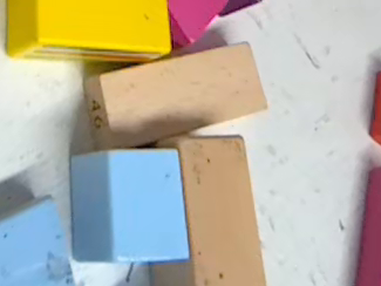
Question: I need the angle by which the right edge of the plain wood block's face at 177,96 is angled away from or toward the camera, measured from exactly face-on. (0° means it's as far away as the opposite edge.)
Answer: 34° away from the camera

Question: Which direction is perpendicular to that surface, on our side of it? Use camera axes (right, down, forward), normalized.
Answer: [0.57, -0.07, -0.82]

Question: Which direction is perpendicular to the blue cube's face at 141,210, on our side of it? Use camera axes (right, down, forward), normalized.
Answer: [0.58, -0.09, -0.81]

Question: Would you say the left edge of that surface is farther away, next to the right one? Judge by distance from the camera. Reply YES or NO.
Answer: NO

